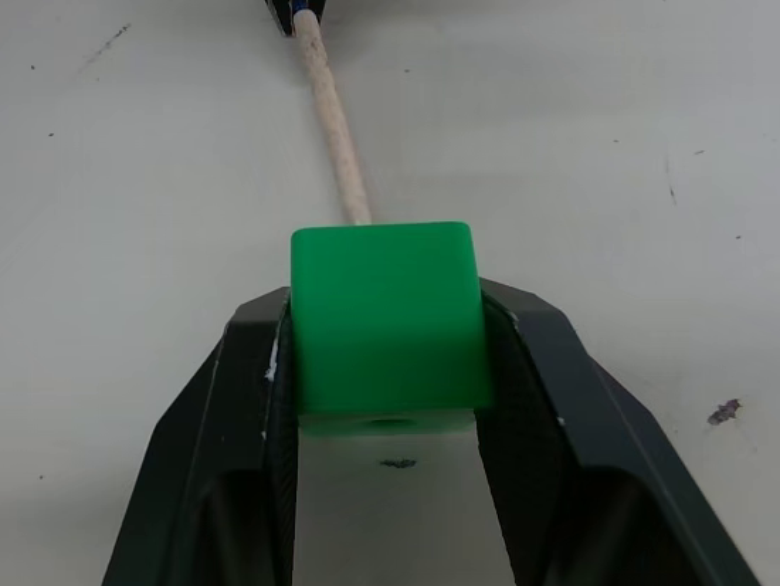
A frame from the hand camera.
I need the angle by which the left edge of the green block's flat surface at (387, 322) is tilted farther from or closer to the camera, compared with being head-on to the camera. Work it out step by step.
Normal (right, down, forward): [0.03, -0.34, -0.94]
Result: 2 degrees closer
